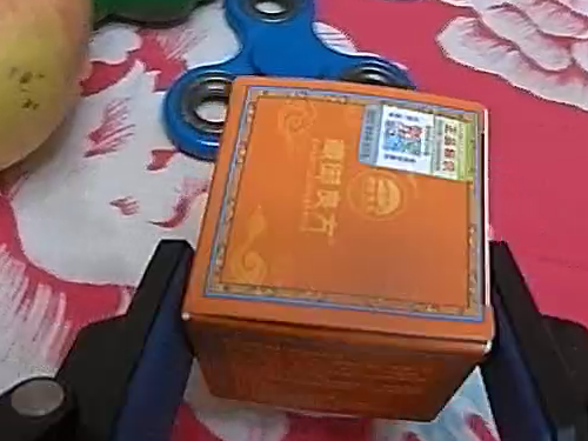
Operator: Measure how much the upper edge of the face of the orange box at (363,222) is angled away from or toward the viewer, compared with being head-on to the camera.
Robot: 27° away from the viewer
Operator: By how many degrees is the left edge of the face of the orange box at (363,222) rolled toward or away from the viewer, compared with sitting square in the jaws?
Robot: 3° toward the viewer
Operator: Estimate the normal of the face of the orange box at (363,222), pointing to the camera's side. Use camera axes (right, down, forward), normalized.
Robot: x=0.00, y=-0.45, z=-0.89
